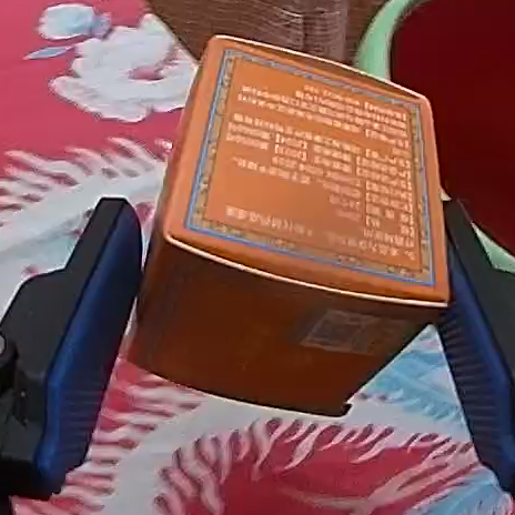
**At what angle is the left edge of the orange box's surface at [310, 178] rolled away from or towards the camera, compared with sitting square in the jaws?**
Towards the camera by 15 degrees.

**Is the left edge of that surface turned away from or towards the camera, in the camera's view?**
Towards the camera.

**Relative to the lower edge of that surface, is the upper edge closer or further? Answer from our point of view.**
Further.

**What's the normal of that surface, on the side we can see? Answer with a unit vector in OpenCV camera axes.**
x=0.24, y=-0.46, z=-0.86

